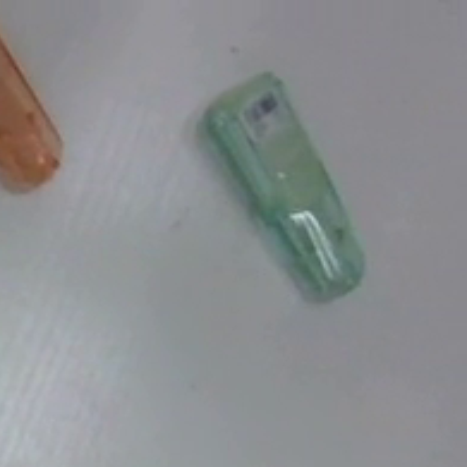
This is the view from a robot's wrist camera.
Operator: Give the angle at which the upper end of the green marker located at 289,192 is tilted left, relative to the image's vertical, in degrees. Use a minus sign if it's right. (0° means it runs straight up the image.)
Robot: 28
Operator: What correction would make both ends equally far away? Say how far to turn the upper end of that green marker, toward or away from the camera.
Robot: Turn it 16° away from the camera
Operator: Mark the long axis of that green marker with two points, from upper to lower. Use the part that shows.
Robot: 233,89 and 344,294
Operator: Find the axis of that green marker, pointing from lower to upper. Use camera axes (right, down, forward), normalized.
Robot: x=-0.48, y=-0.83, z=-0.28
